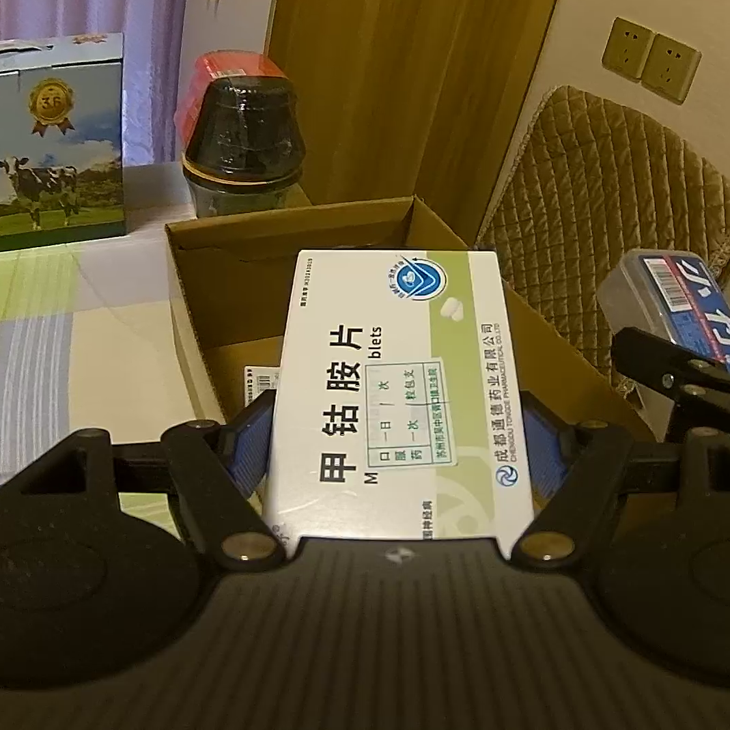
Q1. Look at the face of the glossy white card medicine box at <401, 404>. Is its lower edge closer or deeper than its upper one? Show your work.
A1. Normal (right, down, forward): (-0.04, -0.50, -0.87)
Result: Closer

